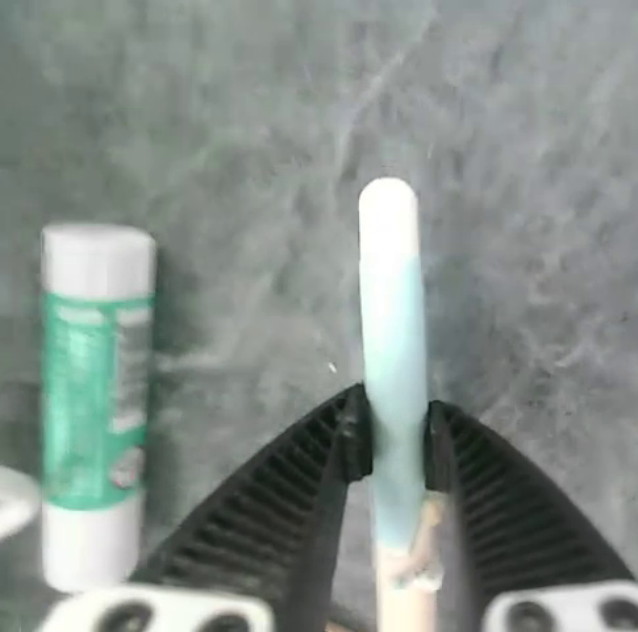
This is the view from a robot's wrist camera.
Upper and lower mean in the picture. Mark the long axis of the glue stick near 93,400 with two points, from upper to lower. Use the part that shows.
98,223 and 88,590
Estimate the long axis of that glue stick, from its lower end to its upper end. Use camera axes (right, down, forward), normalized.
(0.11, -0.97, -0.23)
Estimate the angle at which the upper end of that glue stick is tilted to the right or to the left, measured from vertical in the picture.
1 deg to the right
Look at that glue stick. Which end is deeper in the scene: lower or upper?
the lower end
